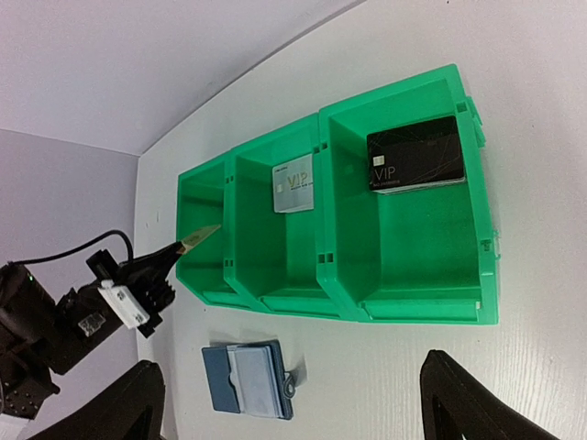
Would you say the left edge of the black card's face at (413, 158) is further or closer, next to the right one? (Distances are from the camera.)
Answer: Further
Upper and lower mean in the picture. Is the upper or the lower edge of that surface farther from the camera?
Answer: The upper edge
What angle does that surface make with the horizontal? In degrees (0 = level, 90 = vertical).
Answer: 1 degree
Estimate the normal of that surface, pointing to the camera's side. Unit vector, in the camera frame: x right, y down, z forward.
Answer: x=-0.66, y=-0.10, z=-0.75
